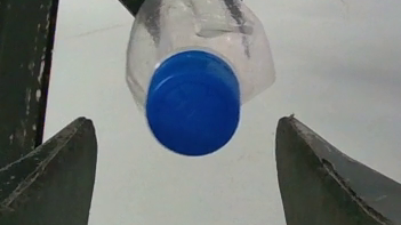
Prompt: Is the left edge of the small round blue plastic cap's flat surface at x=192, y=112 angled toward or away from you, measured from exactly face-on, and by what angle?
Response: Away by 3 degrees.

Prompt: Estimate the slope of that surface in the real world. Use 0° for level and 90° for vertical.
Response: 34 degrees.

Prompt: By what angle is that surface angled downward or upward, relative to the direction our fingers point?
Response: Up by 39 degrees.

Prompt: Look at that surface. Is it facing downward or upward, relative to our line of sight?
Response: Down.

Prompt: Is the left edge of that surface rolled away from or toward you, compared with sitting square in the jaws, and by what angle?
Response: Away by 3 degrees.

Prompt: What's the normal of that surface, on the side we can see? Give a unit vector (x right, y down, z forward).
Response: x=-0.04, y=0.29, z=-0.96

